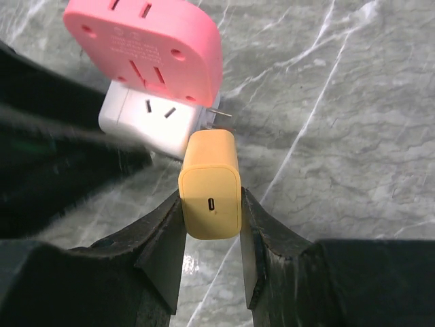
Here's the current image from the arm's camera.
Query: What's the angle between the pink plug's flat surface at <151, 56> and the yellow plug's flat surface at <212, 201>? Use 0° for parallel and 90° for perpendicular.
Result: 51°
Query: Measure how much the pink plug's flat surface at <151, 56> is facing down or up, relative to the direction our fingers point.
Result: 26° down
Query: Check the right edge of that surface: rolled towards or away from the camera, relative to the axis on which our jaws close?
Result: towards
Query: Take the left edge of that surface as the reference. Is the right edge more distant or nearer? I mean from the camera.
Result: nearer
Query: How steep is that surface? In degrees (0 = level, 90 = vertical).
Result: 81°
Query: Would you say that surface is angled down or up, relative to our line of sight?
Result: down
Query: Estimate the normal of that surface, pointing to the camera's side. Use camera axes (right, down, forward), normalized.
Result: [-0.29, 0.93, -0.22]
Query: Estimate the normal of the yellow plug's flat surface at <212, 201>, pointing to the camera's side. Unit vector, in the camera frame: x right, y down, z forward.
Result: [-0.04, 0.45, -0.89]
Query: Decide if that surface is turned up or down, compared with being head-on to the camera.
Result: down
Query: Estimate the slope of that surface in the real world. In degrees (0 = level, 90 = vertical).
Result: 33°
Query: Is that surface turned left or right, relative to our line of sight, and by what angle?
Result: 4° left
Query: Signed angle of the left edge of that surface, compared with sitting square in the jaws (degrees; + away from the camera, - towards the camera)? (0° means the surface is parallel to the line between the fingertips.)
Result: 1
